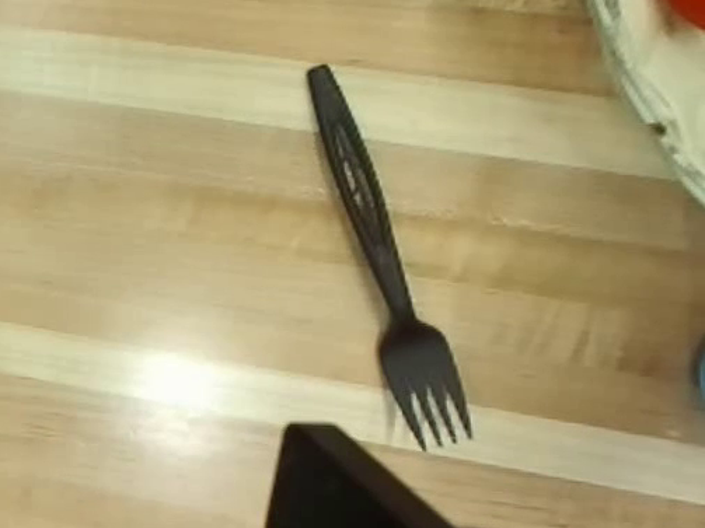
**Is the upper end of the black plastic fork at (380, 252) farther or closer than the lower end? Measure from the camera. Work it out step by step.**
Ends: upper (318, 66); lower (445, 444)
Axis, lower to upper (right, down, forward): (-0.28, -0.88, -0.39)
Result: Closer.

